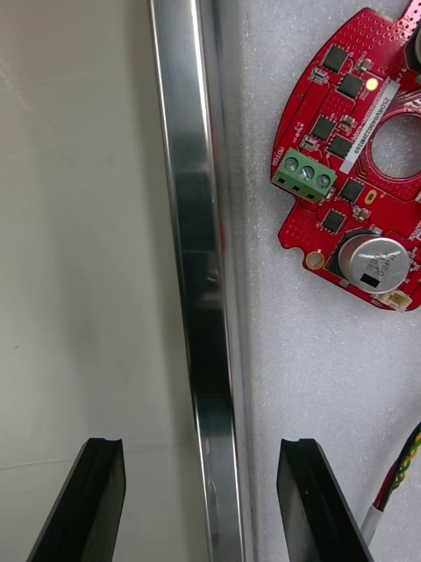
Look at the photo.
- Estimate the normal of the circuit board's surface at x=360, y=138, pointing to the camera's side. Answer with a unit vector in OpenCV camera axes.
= [-0.10, 0.22, -0.97]
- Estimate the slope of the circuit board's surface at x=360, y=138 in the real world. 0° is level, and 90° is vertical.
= 7°
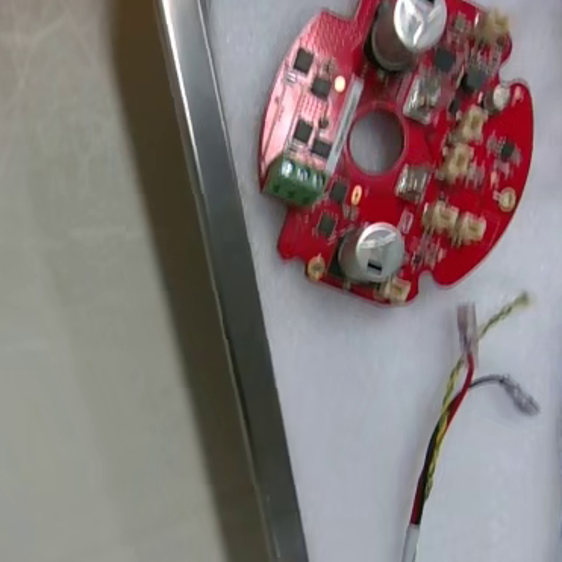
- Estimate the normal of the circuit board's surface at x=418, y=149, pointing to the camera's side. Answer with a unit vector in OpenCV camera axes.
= [0.28, -0.05, -0.96]
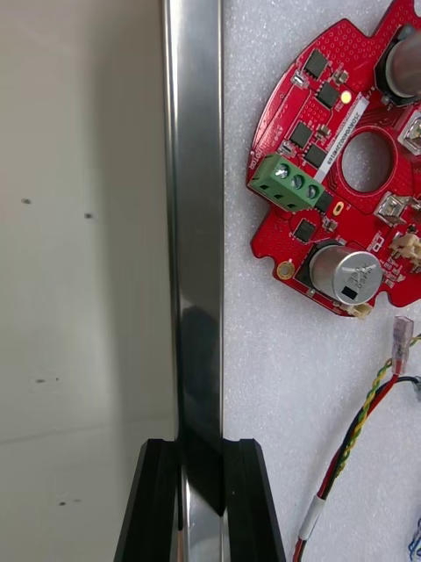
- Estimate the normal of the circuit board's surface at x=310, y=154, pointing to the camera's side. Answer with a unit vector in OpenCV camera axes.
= [0.27, 0.26, -0.93]
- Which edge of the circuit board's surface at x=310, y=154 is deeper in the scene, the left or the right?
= right
